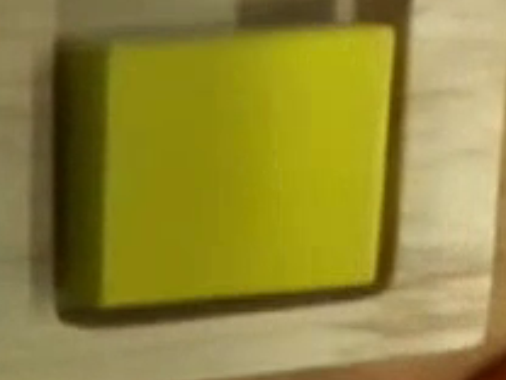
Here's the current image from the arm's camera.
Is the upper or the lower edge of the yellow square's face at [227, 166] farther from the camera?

the lower edge

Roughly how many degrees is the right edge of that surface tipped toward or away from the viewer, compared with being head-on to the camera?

away from the viewer by 28°

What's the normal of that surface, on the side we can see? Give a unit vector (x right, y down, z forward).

x=0.48, y=0.17, z=-0.86

